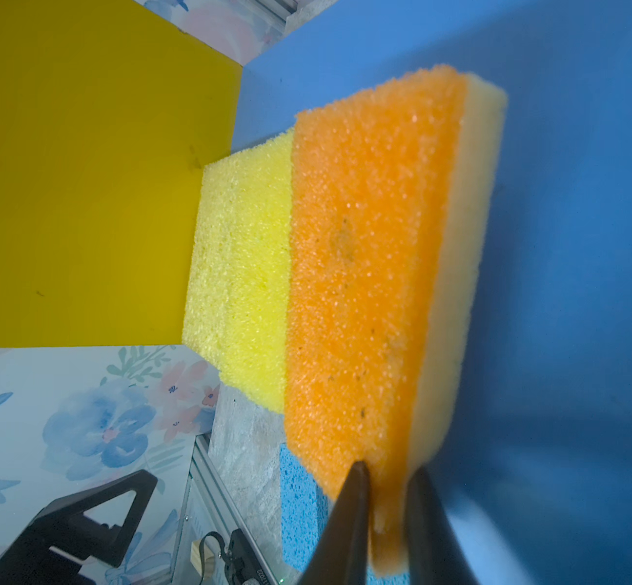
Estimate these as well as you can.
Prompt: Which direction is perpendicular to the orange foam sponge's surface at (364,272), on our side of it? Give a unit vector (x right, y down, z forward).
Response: x=-0.87, y=0.00, z=-0.50

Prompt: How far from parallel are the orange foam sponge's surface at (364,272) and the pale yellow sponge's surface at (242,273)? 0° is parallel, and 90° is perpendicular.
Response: 5 deg

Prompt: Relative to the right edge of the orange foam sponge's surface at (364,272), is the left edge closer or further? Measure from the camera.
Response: Further

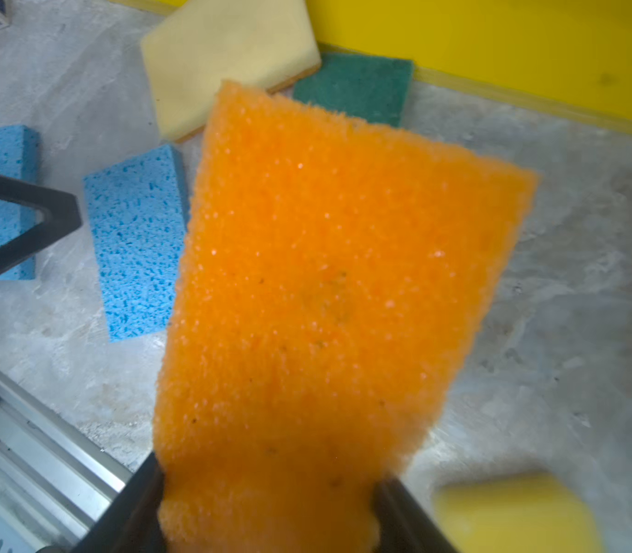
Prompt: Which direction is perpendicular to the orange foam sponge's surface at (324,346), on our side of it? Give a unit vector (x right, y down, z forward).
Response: x=0.10, y=0.13, z=-0.99

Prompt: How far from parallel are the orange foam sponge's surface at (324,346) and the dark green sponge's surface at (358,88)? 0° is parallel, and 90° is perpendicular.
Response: 15 deg

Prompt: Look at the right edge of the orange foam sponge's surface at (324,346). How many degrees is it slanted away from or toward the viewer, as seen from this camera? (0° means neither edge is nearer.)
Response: Away by 7 deg

